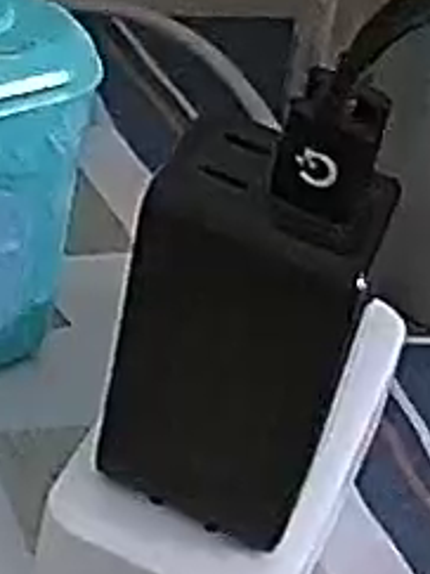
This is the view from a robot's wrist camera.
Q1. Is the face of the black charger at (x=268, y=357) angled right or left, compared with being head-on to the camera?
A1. Left

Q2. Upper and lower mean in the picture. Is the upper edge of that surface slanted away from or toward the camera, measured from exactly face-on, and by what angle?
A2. Toward by 34°

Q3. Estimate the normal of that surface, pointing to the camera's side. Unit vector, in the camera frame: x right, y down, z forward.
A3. [-0.27, 0.50, -0.82]

